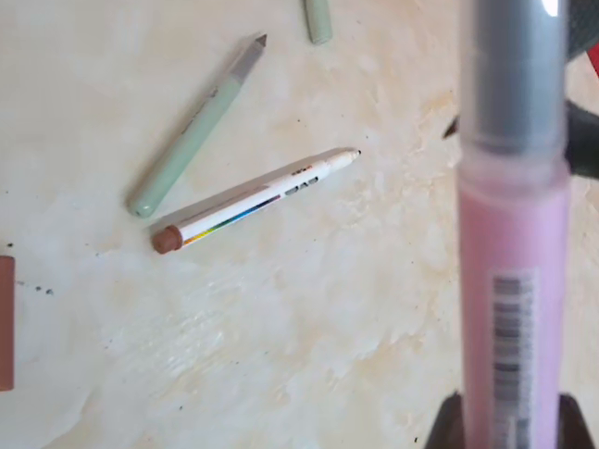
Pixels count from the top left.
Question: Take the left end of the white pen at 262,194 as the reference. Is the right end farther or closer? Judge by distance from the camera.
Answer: farther

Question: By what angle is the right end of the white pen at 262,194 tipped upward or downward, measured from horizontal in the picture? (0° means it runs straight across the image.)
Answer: 26 degrees upward

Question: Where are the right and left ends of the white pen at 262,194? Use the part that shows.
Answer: 359,148 and 153,247

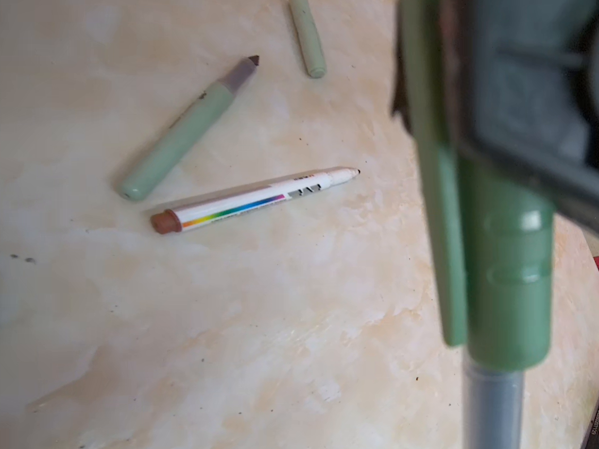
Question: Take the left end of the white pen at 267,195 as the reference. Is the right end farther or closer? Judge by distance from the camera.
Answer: farther

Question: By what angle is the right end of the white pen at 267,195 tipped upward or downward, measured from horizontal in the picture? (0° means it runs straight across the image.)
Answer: 16 degrees upward

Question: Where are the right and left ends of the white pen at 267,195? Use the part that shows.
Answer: 358,169 and 153,227

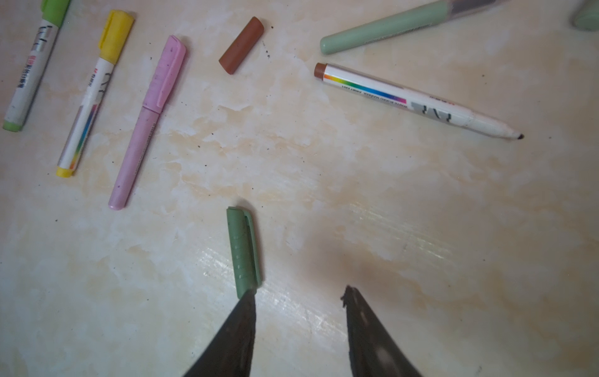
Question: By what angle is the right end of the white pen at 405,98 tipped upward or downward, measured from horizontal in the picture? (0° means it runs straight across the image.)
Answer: 18 degrees downward

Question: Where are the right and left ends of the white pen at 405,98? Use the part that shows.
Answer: 523,137 and 315,68

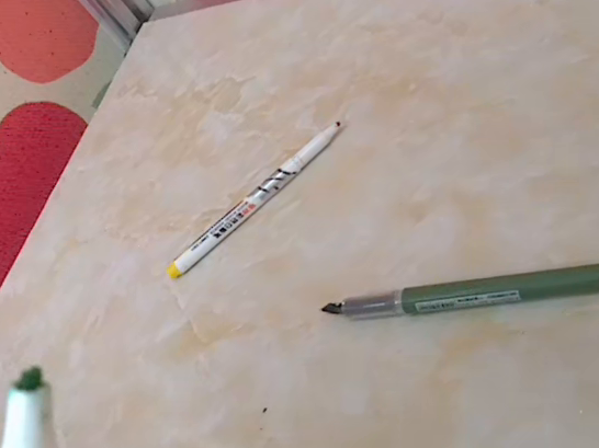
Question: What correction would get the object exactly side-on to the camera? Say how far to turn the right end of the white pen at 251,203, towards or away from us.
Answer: turn it 5 degrees away from us

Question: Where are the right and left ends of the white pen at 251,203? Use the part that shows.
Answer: 342,123 and 169,275

